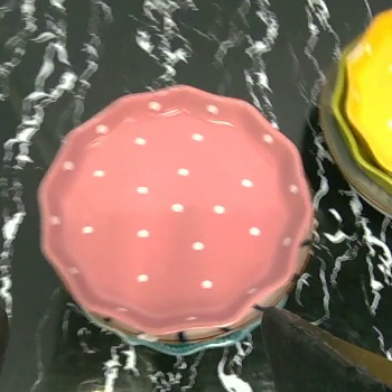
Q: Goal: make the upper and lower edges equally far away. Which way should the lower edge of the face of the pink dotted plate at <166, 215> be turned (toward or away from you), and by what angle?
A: Turn it 23 deg away from me.
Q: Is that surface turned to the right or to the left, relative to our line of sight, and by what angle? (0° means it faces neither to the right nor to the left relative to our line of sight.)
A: 3 deg to the left.
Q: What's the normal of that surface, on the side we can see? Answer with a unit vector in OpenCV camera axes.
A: x=0.01, y=-0.43, z=-0.90
